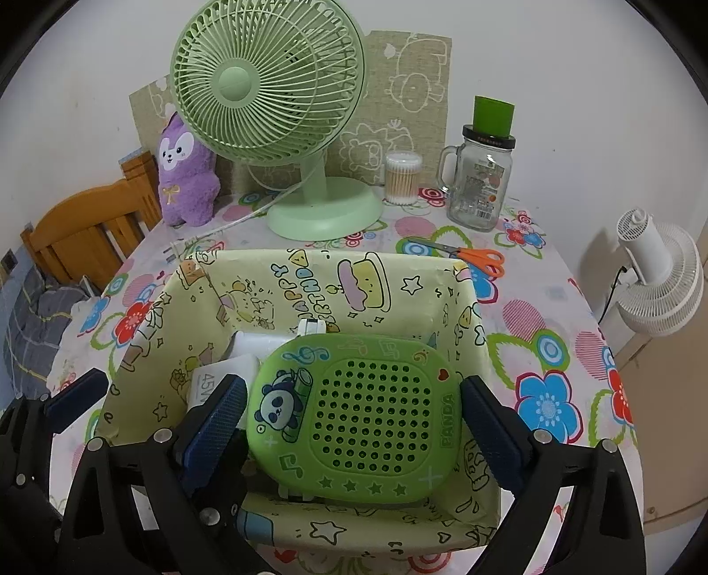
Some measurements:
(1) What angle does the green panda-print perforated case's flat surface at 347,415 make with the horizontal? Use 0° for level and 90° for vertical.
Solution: 7°
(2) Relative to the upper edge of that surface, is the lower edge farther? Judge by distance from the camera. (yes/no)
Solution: no
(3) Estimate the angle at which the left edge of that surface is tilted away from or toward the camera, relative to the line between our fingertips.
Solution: away from the camera by 1°
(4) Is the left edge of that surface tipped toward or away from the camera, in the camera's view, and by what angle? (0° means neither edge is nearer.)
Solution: away from the camera by 2°
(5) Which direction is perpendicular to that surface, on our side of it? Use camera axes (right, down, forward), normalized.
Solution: (-0.01, -0.61, -0.79)
